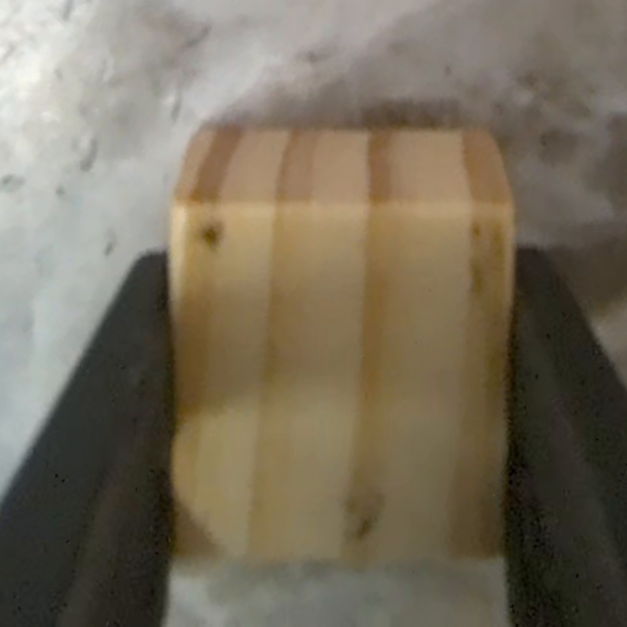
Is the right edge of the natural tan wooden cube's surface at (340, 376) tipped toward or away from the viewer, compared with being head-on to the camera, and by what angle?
Toward the viewer by 1 deg.

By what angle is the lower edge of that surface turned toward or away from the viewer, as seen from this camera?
Away from the viewer by 33 deg.

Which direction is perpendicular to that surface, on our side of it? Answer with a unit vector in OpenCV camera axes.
x=-0.04, y=0.50, z=-0.86

